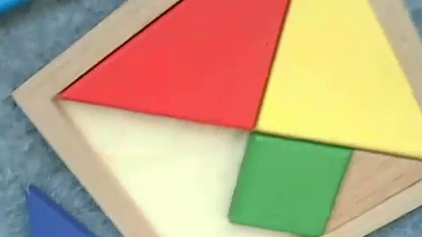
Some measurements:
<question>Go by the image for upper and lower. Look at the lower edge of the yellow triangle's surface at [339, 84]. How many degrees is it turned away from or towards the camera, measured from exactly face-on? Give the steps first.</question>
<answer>Normal (right, down, forward): (0.19, 0.13, -0.97)
Result: 5 deg away</answer>
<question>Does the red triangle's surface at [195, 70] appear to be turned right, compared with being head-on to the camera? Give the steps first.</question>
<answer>Normal (right, down, forward): (0.18, 0.13, -0.98)
Result: Yes</answer>
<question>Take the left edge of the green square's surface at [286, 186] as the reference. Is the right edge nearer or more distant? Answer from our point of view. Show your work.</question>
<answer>Normal (right, down, forward): (0.16, 0.14, -0.98)
Result: More distant</answer>
